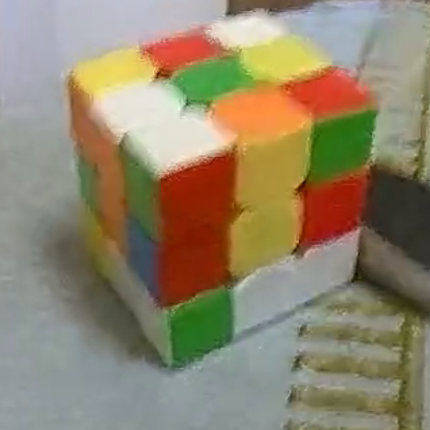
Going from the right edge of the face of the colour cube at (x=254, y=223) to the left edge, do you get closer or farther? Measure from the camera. closer
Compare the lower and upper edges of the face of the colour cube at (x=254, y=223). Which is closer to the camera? upper
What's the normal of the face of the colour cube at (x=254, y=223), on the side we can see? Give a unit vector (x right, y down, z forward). (0.48, 0.51, -0.72)
